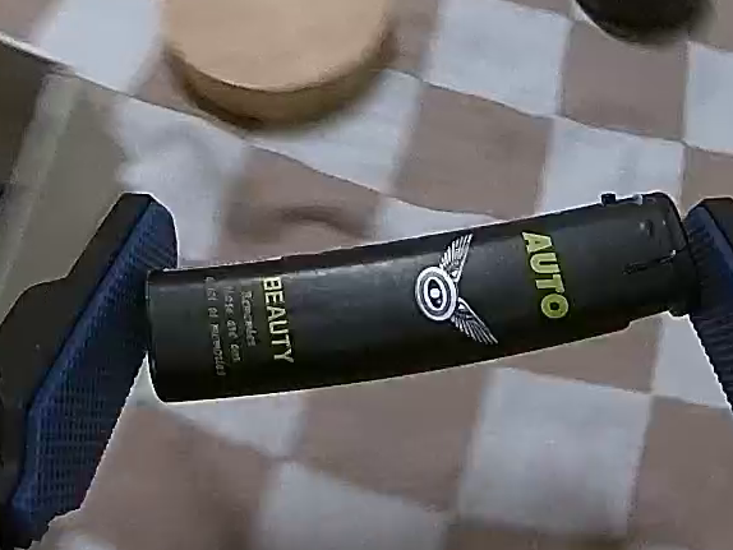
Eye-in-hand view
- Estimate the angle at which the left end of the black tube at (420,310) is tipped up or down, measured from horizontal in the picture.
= down by 10 degrees
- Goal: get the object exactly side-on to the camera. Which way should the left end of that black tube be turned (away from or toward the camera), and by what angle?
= turn it away from the camera by 4 degrees
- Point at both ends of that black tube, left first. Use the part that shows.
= (147,347) and (689,247)
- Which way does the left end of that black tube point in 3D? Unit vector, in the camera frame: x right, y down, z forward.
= (-0.99, 0.17, -0.01)
